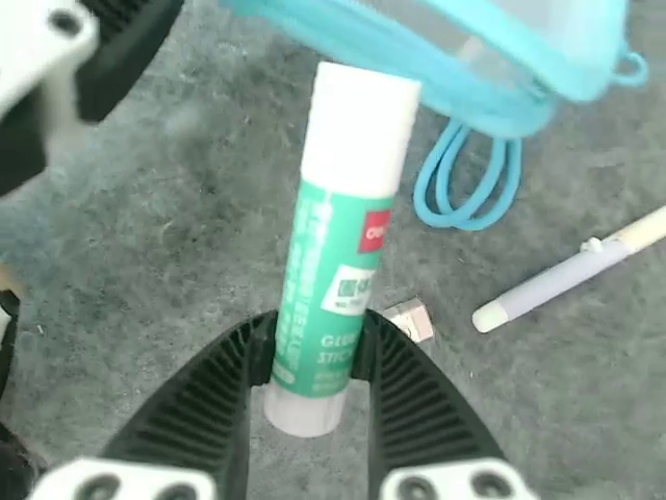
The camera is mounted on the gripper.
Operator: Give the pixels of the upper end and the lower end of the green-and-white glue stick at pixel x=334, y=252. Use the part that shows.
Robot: x=370, y=70 and x=298, y=436
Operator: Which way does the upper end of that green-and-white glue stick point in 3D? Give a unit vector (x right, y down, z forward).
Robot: [0.18, -0.91, -0.37]
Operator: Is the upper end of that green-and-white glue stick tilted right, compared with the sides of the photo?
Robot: Yes.
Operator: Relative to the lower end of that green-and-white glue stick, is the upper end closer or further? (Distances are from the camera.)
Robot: Closer.
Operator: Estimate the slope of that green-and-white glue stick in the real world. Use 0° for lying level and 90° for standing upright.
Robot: 15°.
